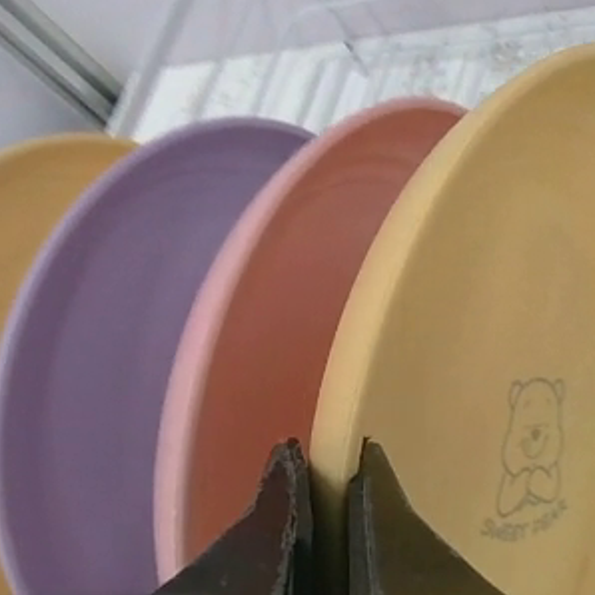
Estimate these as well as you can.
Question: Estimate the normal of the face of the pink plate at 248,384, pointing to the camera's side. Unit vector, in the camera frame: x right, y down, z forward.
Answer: (0.80, -0.01, -0.60)

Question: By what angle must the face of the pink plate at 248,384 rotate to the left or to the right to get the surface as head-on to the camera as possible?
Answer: turn it 50 degrees left

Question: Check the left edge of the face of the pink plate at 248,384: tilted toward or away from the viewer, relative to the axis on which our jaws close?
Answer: toward

